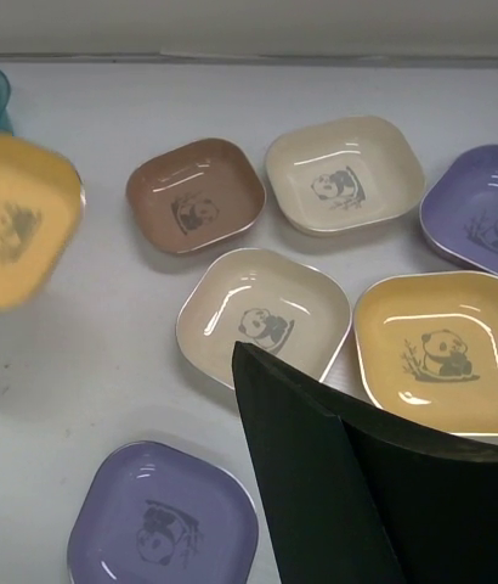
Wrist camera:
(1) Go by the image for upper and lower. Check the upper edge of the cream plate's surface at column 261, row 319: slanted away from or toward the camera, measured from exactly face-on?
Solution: Away
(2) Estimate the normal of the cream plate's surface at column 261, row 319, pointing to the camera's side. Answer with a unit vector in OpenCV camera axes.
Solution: x=-0.02, y=-0.45, z=-0.89
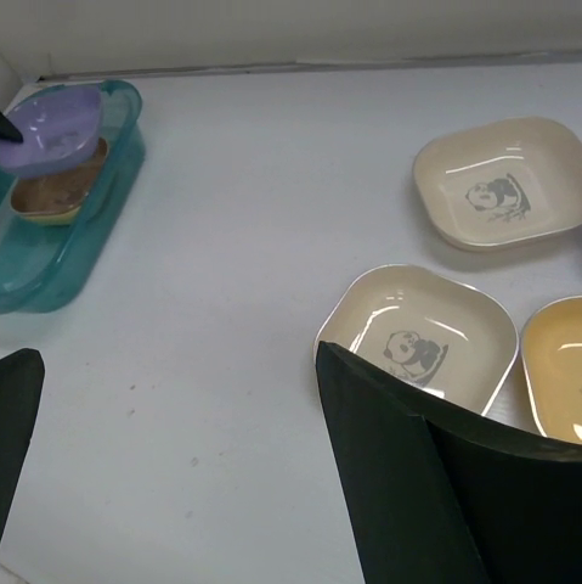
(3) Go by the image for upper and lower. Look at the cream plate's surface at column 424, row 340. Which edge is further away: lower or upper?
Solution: Upper
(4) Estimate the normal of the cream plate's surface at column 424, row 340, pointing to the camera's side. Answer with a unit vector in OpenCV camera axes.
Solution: x=-0.19, y=-0.49, z=-0.85
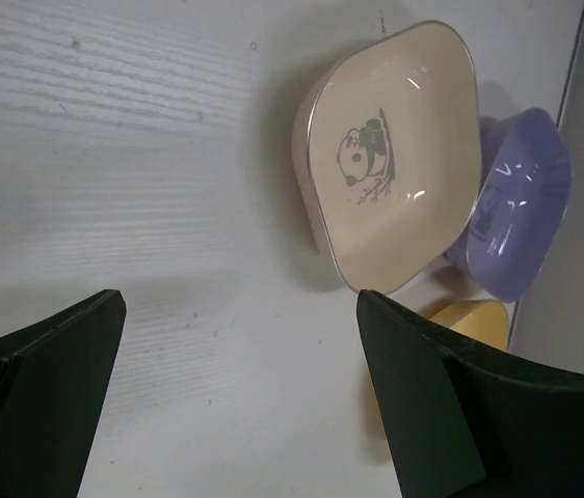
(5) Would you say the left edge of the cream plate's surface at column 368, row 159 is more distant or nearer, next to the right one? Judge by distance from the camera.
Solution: Nearer
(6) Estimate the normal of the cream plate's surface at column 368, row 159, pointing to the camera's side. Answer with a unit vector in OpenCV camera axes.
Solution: x=0.59, y=0.22, z=-0.77
